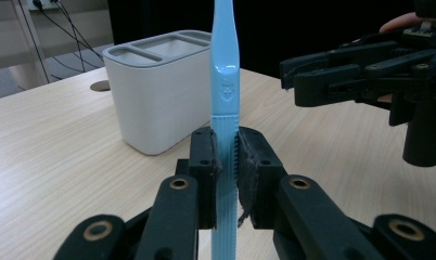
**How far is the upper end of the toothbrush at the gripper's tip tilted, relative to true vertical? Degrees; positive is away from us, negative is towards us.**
20

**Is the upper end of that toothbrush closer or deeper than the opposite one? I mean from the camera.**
Closer

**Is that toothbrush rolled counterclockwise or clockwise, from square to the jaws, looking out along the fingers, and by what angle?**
CCW by 2 degrees

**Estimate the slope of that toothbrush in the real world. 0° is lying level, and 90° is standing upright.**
68 degrees

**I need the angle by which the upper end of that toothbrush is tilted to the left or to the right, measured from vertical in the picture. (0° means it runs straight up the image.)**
Left by 1 degree

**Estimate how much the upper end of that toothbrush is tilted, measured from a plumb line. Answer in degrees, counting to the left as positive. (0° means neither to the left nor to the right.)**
9

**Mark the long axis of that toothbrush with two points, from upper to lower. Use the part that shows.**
x=223, y=0 and x=229, y=259

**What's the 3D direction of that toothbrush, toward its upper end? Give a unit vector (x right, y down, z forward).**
(-0.03, -0.97, -0.25)

